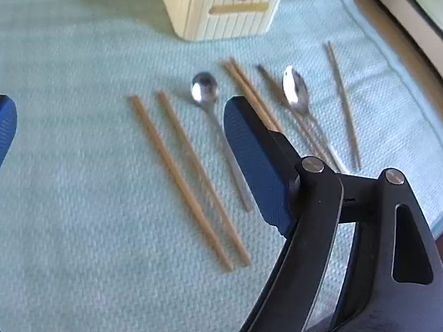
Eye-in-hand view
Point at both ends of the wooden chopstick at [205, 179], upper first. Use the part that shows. [159, 91] and [249, 265]
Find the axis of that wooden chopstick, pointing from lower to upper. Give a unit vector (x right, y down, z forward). x=-0.48, y=-0.85, z=0.24
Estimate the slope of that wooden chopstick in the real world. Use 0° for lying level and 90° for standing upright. 1 deg
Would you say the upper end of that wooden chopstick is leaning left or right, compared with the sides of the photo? Left
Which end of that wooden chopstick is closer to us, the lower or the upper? The lower end
